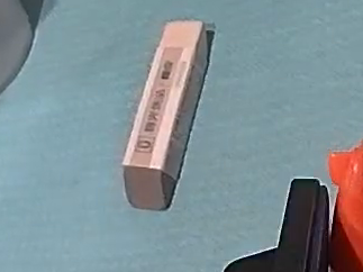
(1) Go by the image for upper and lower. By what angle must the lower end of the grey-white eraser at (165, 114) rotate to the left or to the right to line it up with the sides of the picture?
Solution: Turn it right by 14°
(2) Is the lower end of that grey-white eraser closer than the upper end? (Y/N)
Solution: Y
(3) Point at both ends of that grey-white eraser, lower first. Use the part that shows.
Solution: (142, 210) and (191, 18)
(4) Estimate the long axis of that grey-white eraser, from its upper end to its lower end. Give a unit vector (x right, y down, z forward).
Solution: x=-0.23, y=0.93, z=-0.30
